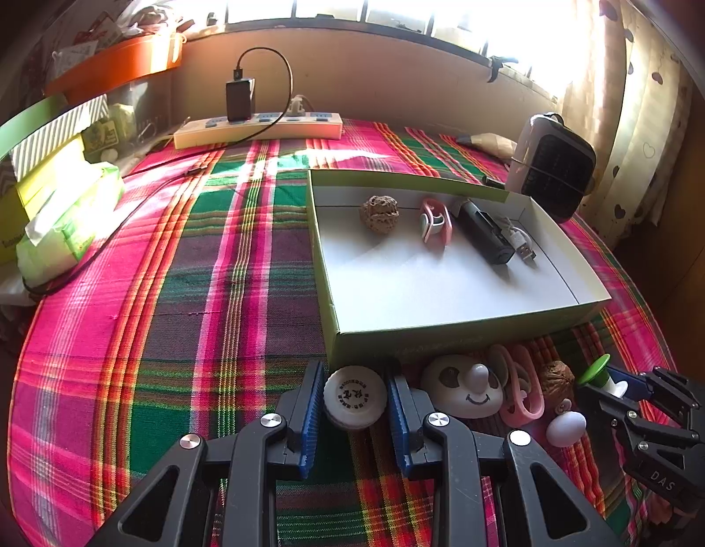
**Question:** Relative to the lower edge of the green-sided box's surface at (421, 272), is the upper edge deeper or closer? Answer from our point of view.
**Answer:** deeper

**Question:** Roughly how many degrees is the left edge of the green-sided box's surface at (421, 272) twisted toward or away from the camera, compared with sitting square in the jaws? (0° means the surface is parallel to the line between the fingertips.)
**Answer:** 7 degrees toward the camera

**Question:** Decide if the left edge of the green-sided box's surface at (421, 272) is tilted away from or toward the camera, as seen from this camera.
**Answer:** toward the camera

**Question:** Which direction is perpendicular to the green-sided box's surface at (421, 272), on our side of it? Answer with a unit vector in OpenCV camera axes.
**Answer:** x=0.14, y=-0.68, z=-0.72

